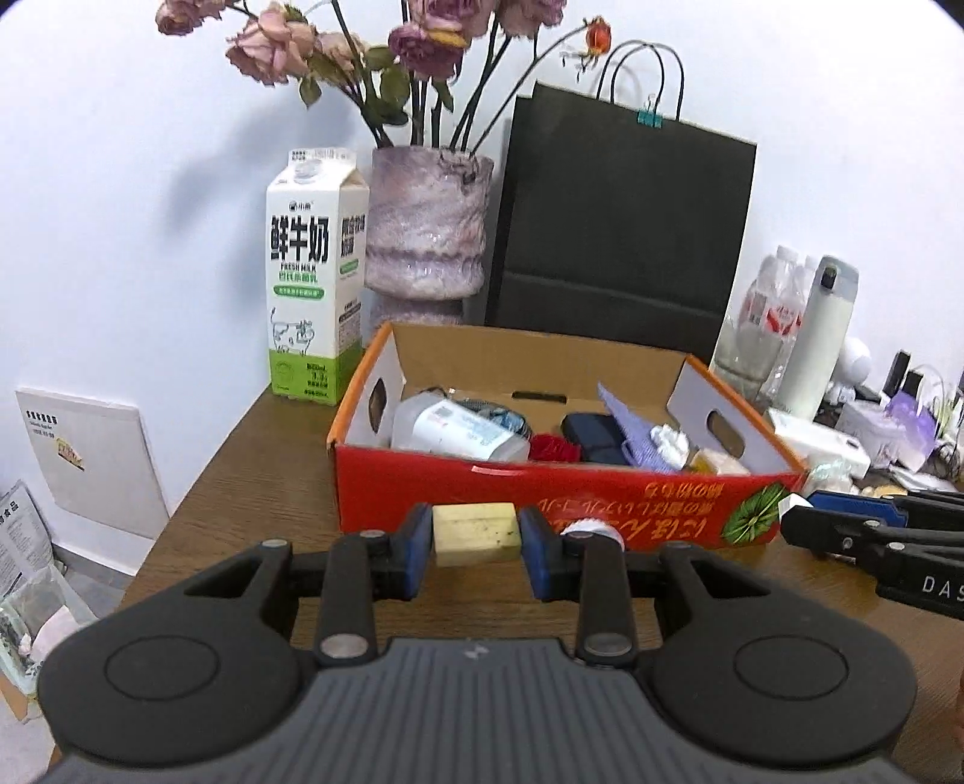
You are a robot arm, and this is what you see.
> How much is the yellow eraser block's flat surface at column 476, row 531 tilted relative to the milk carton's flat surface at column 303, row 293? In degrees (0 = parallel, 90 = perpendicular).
74°.
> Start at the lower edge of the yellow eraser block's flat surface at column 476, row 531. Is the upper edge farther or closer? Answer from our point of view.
Farther.
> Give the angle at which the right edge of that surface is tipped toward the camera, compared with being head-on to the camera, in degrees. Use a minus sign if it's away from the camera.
4
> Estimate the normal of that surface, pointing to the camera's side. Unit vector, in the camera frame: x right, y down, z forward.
x=-0.05, y=-0.75, z=-0.65
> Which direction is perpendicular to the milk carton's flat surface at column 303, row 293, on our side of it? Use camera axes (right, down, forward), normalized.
x=-0.11, y=0.42, z=-0.90
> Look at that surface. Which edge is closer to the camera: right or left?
Right.
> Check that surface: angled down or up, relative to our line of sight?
Down.
